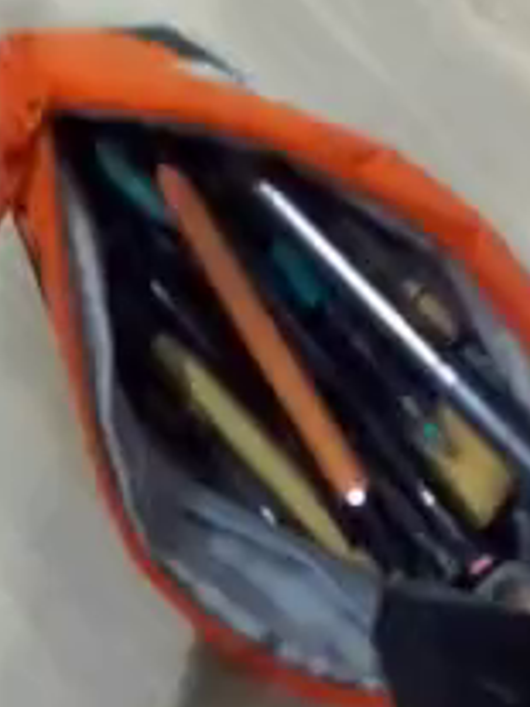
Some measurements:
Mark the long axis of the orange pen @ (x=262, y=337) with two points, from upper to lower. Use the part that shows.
(x=161, y=165) and (x=361, y=505)
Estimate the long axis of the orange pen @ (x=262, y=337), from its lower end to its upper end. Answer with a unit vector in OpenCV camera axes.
(-0.49, -0.83, 0.25)
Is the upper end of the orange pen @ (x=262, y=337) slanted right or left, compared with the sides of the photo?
Left
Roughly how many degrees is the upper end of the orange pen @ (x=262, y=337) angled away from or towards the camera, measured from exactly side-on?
16° away from the camera
